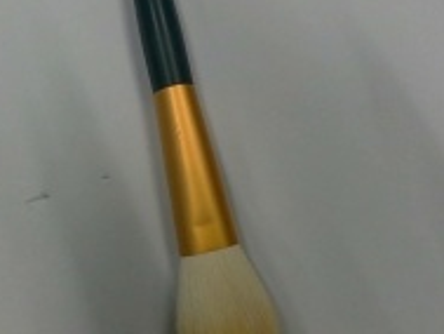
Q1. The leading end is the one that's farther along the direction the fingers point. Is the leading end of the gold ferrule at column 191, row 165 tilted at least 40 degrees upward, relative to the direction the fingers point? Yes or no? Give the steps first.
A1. Ends: upper column 174, row 85; lower column 209, row 251
Axis, lower to upper (right, down, forward): [-0.22, -0.97, 0.11]
Fingers: [-0.08, -0.51, 0.86]
Result: yes

